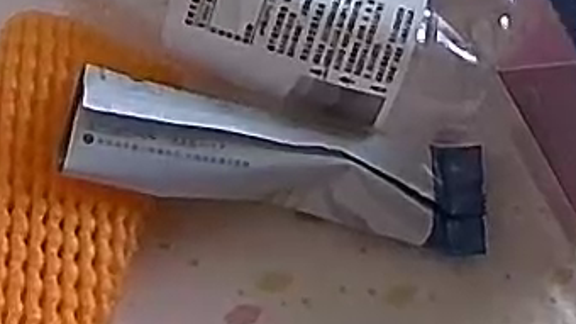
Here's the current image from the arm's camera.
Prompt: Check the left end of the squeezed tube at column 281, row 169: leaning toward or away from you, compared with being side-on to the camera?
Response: toward

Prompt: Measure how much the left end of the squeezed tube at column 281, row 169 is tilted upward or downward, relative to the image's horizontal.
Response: up by 12 degrees

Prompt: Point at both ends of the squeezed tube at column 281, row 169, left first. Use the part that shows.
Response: column 67, row 114 and column 498, row 208

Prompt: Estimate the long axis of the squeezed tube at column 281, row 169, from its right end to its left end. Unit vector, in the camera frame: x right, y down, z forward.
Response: x=-0.89, y=-0.23, z=-0.38

